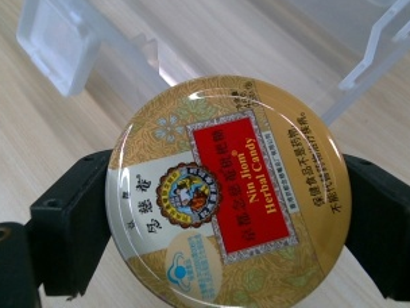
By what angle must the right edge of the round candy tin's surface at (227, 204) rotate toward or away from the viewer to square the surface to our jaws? 0 degrees
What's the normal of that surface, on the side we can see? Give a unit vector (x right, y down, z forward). x=0.05, y=-0.25, z=-0.97
